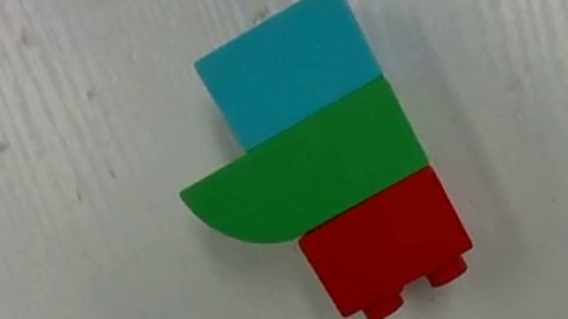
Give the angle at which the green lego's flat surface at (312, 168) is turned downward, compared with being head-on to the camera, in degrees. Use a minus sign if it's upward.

3

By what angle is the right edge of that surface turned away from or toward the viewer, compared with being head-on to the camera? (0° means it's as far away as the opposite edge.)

7° toward

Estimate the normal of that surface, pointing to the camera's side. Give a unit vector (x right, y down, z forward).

[-0.15, 0.05, -0.99]

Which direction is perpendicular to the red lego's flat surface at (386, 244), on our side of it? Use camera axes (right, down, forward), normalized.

[-0.14, 0.06, -0.99]

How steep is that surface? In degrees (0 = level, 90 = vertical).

2°

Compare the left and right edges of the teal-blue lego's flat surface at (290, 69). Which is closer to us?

right

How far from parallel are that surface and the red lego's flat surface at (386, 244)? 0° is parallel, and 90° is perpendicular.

3°

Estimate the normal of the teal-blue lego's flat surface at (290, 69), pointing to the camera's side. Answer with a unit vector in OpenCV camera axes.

[-0.15, 0.00, -0.99]

